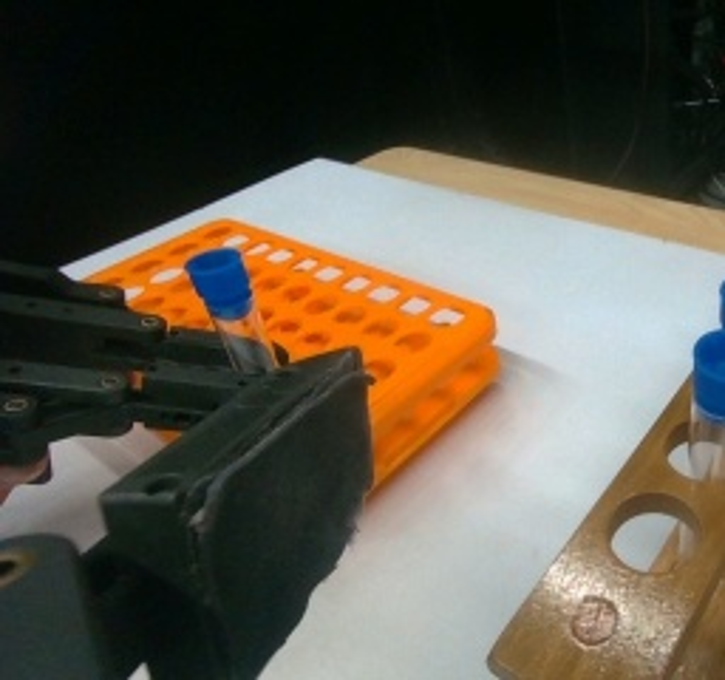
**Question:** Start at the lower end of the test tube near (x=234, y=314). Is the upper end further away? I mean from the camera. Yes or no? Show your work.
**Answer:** Ends: upper (x=209, y=251); lower (x=258, y=374)
Axis, lower to upper (right, down, forward): x=-0.16, y=-0.74, z=-0.66
Result: no

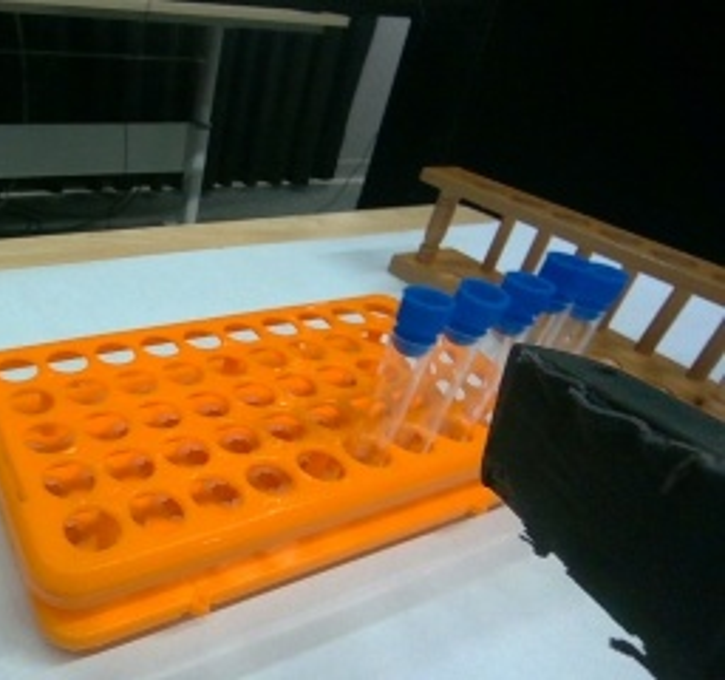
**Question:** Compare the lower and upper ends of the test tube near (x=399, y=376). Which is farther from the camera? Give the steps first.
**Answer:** Ends: upper (x=433, y=288); lower (x=366, y=463)
Axis, lower to upper (right, down, forward): x=0.25, y=-0.82, z=-0.52
Result: lower

